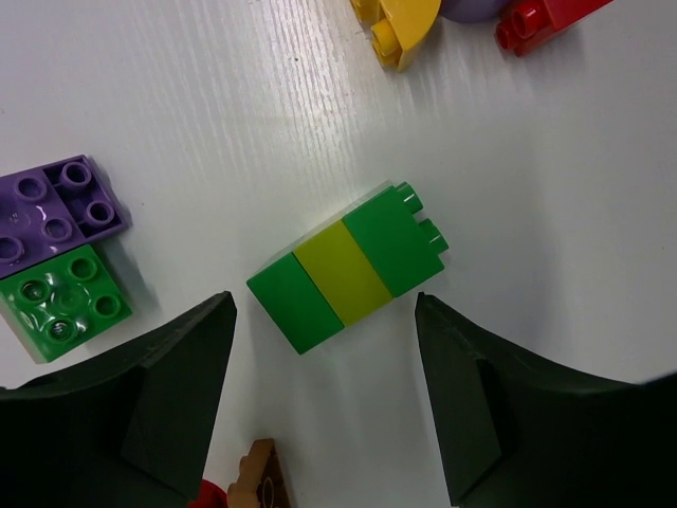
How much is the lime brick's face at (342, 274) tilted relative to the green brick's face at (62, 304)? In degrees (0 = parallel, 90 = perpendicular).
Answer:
51 deg
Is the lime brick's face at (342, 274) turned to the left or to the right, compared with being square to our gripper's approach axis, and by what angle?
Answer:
5 deg to the left
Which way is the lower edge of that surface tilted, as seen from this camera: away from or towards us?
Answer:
Away from us
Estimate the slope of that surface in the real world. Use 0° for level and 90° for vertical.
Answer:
2 deg
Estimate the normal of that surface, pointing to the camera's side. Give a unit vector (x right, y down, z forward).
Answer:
(-0.08, 0.27, -0.96)
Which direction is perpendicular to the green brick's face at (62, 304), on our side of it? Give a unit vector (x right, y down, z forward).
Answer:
(0.64, -0.18, -0.75)
